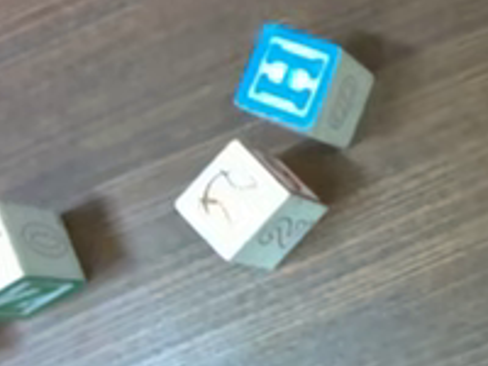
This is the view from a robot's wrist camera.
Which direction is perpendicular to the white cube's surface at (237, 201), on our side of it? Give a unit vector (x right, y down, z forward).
x=-0.50, y=-0.16, z=-0.85

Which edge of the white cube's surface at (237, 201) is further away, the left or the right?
Left

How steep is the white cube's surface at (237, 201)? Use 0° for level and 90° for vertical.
2°

